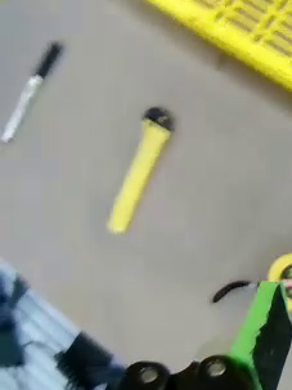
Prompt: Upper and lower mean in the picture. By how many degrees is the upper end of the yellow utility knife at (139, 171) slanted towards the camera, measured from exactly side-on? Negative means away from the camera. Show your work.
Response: Ends: upper (166, 110); lower (115, 234)
Axis, lower to upper (right, down, forward): x=0.39, y=-0.91, z=-0.16
Result: 7

